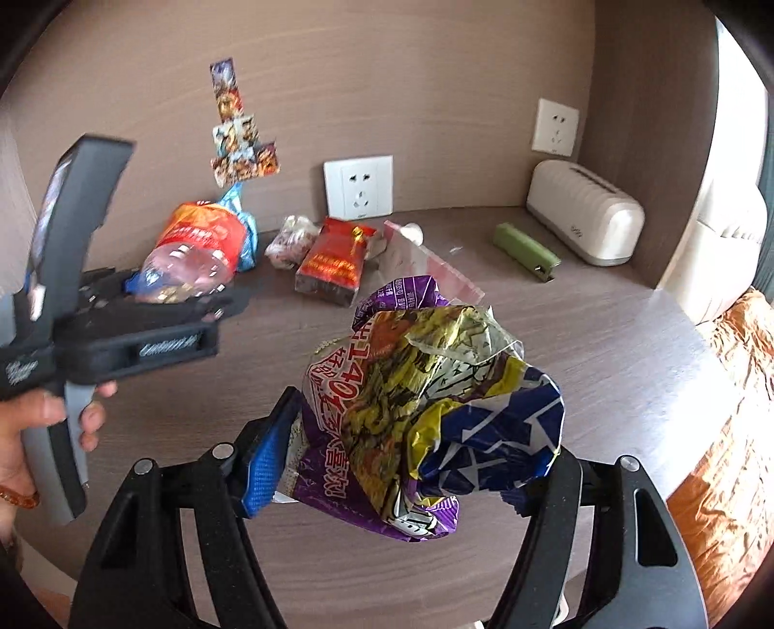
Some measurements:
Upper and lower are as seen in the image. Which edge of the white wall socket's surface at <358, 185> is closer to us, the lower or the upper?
upper

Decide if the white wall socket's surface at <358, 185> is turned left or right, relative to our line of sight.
right

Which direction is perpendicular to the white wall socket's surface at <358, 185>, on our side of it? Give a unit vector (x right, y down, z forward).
[0.25, 0.68, -0.69]

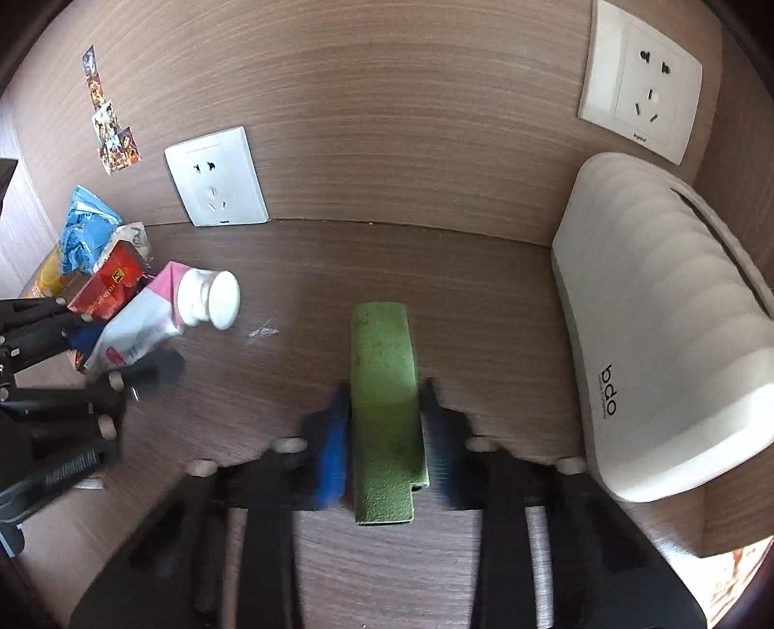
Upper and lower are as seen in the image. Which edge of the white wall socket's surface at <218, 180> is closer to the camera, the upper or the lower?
upper

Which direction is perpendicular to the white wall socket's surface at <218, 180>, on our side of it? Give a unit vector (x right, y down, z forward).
[-0.15, 0.76, -0.63]

